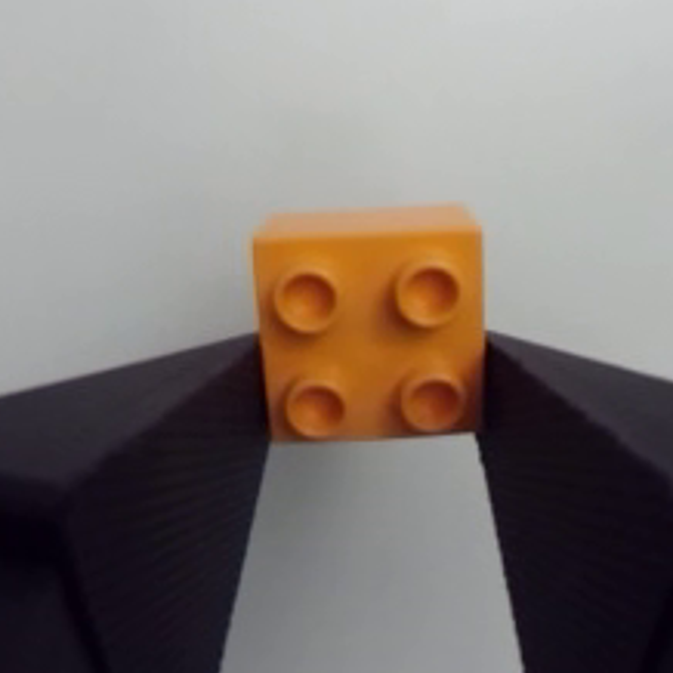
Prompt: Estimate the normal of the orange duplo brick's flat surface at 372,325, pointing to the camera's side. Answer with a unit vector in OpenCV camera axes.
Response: x=-0.04, y=0.27, z=-0.96

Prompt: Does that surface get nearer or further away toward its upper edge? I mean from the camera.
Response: Nearer

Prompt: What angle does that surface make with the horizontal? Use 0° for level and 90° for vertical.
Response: 4 degrees

